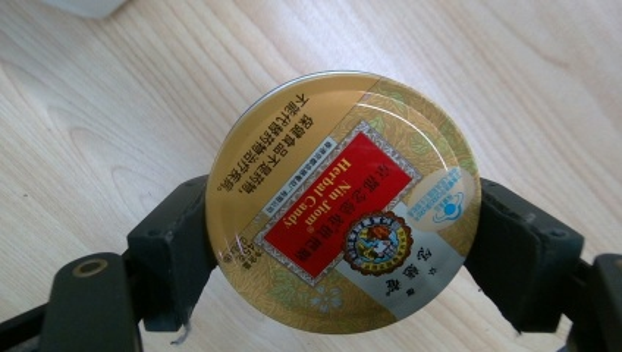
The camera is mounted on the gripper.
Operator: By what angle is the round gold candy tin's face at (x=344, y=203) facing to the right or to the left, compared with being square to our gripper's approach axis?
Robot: right by 1°
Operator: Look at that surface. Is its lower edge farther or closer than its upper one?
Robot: farther
